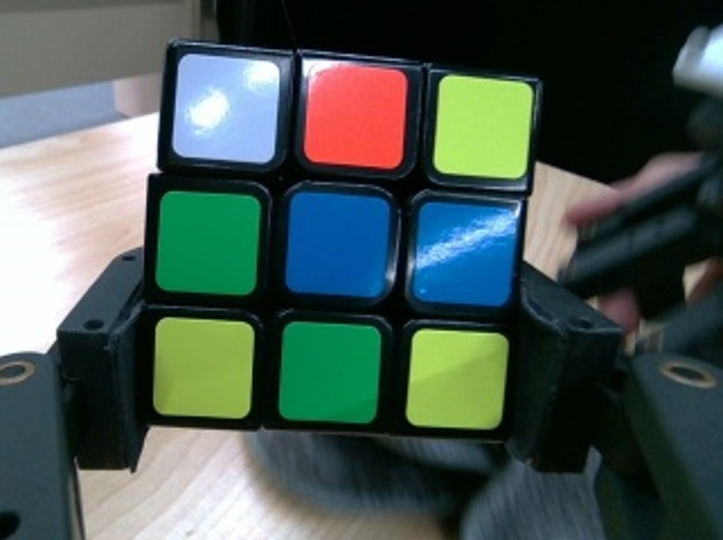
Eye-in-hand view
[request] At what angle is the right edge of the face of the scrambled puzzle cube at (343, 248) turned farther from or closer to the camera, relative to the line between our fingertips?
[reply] closer to the camera by 1 degree
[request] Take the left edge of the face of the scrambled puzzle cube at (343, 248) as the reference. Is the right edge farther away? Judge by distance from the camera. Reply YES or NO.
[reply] YES
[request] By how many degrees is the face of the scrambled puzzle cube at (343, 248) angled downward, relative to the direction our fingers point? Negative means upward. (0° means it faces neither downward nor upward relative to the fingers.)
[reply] -16
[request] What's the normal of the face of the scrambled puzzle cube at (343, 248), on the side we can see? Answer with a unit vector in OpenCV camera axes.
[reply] [0.19, 0.02, -0.98]
